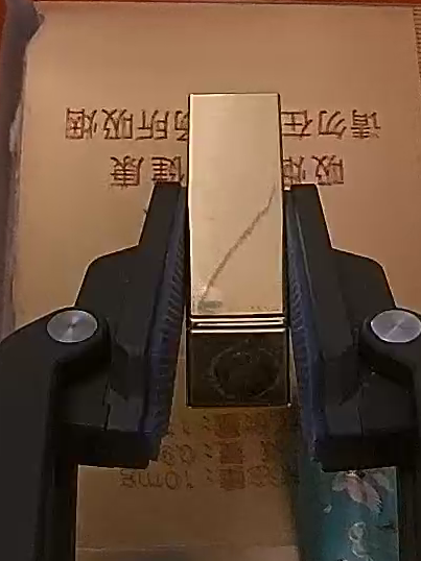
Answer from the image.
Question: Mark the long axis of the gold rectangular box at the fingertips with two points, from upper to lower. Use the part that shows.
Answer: <232, 94> and <241, 407>

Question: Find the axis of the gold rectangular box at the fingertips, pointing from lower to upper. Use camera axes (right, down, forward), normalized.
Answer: (-0.02, -0.99, 0.12)

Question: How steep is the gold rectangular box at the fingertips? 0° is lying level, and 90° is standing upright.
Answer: 4 degrees

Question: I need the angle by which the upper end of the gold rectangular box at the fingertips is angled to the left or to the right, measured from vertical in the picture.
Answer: 2 degrees left

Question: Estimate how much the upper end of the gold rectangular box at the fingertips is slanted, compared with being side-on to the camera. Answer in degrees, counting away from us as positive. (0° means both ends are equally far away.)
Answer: 10

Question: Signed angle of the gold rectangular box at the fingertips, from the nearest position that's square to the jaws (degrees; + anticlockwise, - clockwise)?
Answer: 2

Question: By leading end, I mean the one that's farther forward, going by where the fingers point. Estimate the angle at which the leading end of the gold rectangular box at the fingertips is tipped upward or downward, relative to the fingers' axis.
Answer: 46 degrees up

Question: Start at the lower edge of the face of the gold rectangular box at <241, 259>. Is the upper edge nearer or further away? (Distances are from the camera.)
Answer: further away

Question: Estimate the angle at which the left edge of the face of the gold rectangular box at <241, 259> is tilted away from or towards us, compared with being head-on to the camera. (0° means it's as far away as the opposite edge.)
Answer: 5 degrees towards

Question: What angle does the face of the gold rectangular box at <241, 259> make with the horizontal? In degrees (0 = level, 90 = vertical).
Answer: 2 degrees

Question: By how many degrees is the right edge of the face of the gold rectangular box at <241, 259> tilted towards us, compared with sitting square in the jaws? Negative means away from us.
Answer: -4

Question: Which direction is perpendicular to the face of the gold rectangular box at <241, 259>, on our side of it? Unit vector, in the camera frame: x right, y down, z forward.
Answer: (0.04, -0.15, -0.99)

